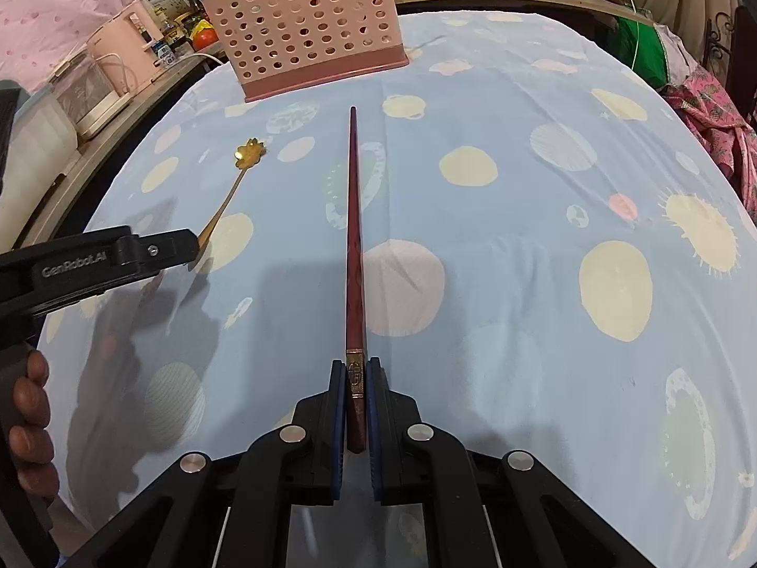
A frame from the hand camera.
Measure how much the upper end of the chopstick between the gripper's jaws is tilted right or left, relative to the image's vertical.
1 degree left

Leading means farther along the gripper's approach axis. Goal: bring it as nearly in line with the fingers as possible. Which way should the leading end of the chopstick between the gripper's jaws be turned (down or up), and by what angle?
turn it 42 degrees down

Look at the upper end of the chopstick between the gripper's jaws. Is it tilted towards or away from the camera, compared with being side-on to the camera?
away

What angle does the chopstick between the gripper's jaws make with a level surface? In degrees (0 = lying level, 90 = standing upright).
2 degrees

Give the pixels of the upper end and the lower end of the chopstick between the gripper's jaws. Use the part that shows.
352,106 and 358,453

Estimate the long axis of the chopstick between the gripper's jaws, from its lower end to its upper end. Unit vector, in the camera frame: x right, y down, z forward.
[-0.05, -0.83, 0.56]

